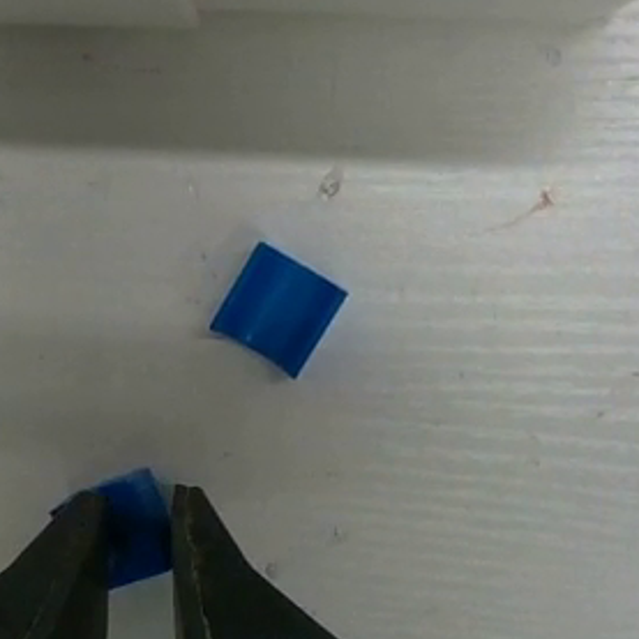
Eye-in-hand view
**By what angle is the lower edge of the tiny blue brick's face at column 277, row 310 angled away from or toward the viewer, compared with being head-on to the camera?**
0°

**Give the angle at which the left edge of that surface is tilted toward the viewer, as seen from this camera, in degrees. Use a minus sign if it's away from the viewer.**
-6

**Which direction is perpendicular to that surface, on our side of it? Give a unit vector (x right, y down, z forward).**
x=-0.07, y=0.01, z=-1.00

